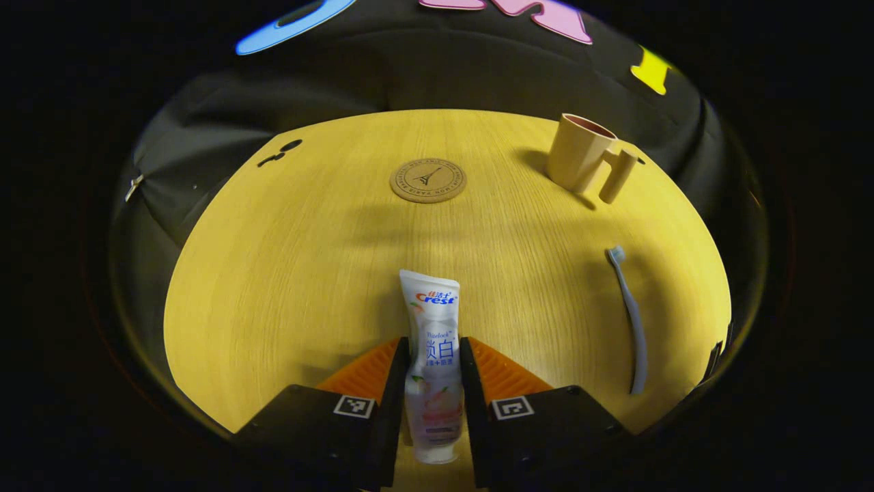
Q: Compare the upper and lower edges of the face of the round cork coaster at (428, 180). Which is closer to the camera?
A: lower
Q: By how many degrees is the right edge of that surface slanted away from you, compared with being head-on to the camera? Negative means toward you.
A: -2
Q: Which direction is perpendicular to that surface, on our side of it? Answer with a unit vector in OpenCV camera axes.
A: (0.00, -0.52, -0.85)
